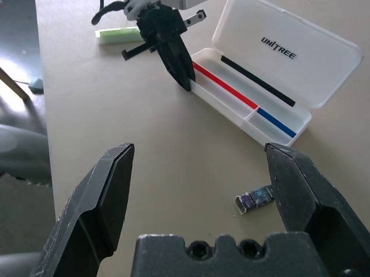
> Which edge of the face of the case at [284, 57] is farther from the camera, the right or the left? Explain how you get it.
Normal (right, down, forward): x=-0.63, y=0.37, z=-0.68
Result: Left.
